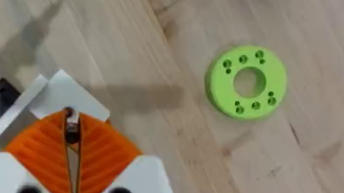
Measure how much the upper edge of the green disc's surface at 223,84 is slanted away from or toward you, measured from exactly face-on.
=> 2 degrees away
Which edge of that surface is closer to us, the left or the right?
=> left
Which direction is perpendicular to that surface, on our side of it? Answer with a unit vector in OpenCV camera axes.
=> [0.27, 0.00, -0.96]
